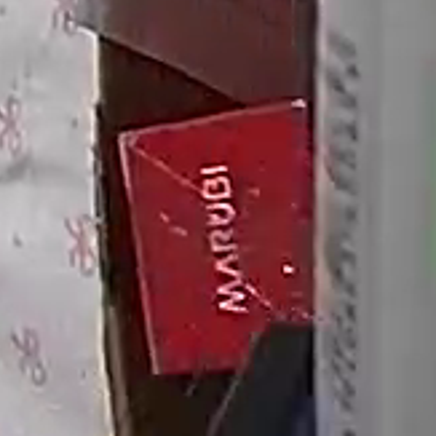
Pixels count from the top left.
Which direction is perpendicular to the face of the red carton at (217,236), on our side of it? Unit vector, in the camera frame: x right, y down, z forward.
(-0.64, 0.04, -0.77)

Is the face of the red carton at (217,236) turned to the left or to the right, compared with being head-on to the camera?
to the left

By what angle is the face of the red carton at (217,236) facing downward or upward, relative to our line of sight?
downward by 4 degrees

